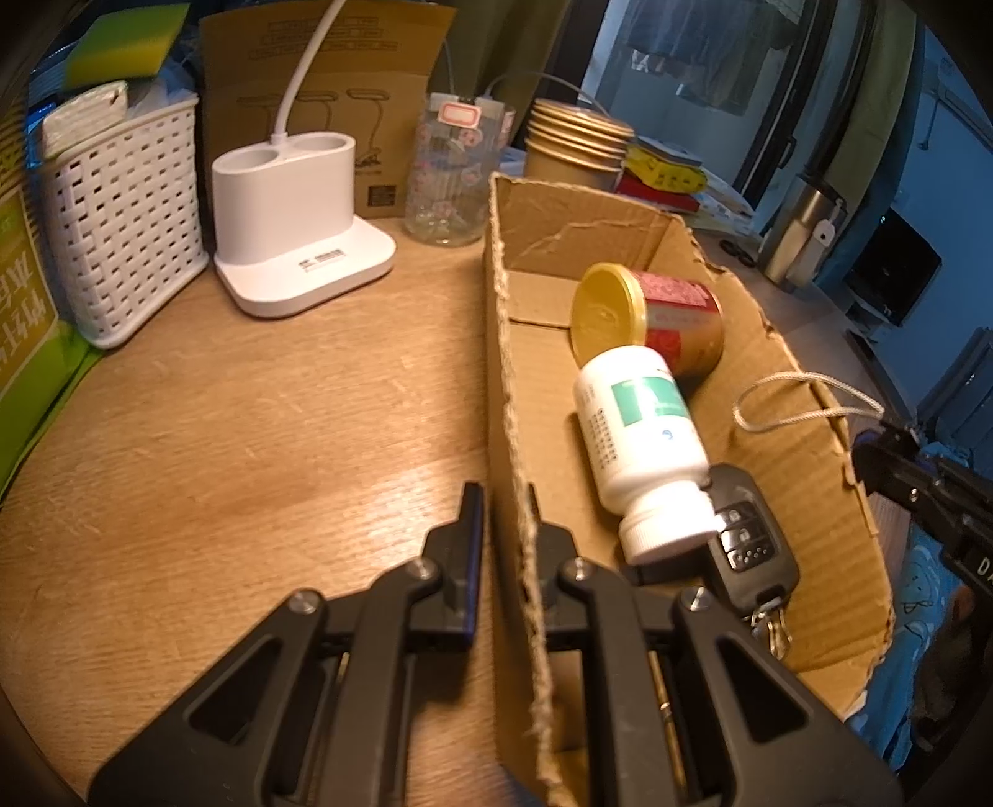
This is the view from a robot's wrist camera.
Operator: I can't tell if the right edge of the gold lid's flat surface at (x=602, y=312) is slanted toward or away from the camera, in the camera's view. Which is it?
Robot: toward
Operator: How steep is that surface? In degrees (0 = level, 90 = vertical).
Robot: 89 degrees
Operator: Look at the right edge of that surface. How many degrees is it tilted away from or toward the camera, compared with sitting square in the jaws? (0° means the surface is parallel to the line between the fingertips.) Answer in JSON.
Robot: {"direction": "toward", "degrees": 71}
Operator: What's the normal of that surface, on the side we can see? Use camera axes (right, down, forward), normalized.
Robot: x=-0.94, y=0.09, z=-0.32
